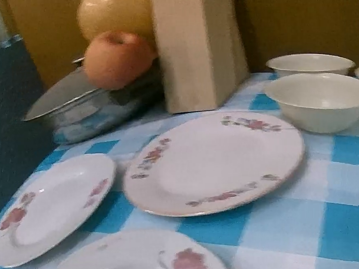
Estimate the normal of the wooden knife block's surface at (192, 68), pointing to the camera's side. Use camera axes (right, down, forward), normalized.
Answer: [-0.43, 0.33, -0.84]
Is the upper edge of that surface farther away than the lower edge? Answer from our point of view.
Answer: nope
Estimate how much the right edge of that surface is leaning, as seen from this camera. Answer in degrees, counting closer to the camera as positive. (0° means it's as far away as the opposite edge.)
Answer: 24
